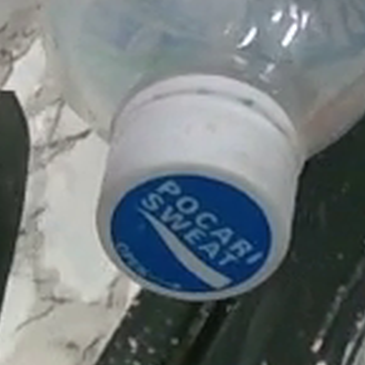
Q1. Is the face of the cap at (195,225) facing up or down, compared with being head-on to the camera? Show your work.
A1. Normal (right, down, forward): [-0.17, 0.58, -0.80]
Result: down

